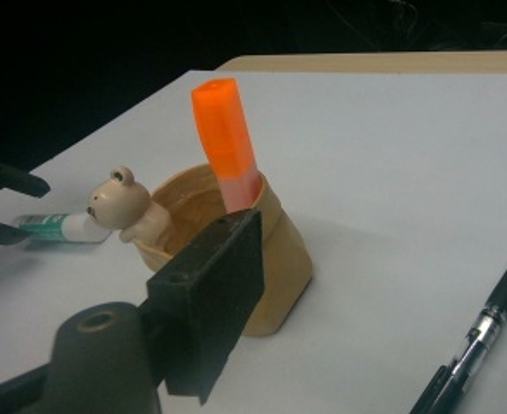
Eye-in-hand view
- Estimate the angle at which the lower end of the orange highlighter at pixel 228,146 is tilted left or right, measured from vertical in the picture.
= right by 18 deg
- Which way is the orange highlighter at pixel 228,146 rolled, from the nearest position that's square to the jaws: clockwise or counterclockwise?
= counterclockwise
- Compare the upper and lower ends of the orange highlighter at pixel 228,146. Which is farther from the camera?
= lower
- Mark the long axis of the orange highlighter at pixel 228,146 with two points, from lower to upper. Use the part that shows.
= 248,207 and 207,80
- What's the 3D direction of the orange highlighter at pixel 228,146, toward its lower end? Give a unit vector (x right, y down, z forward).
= [0.26, 0.87, 0.43]
